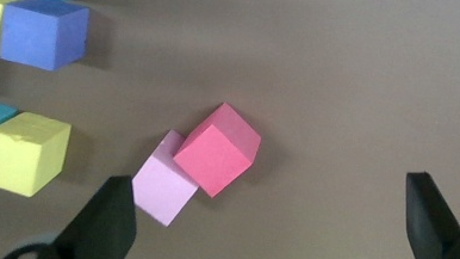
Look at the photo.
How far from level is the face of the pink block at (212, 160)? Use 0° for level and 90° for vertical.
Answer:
0°
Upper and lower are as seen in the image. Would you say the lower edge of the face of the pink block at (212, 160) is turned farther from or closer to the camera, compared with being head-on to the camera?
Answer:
farther
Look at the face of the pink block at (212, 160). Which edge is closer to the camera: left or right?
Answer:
the right edge
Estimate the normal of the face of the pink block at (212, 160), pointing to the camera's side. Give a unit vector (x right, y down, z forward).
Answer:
x=-0.22, y=0.41, z=-0.89
